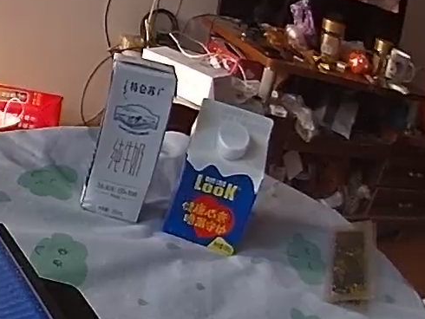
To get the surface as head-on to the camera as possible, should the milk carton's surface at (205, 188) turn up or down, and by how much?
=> Turn it 23° up.
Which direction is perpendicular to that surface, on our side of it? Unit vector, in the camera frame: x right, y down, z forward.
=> [0.00, 0.34, -0.94]
